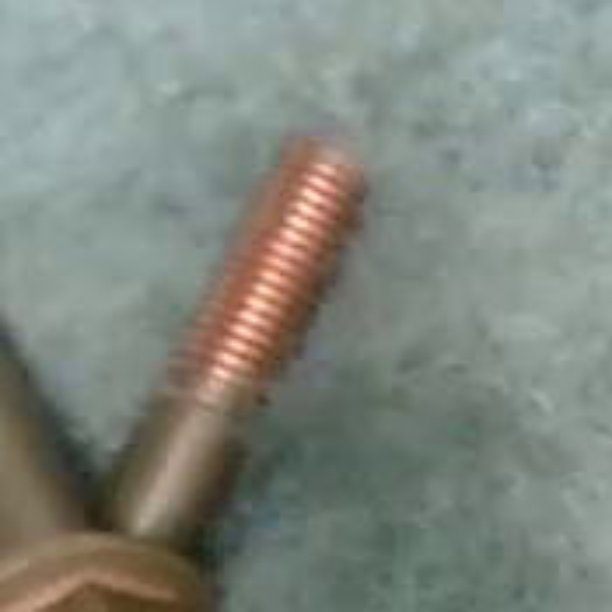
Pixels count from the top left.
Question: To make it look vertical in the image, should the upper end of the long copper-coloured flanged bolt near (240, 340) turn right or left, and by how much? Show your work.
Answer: Ends: upper (334, 145); lower (145, 540)
Result: turn it 26 deg left

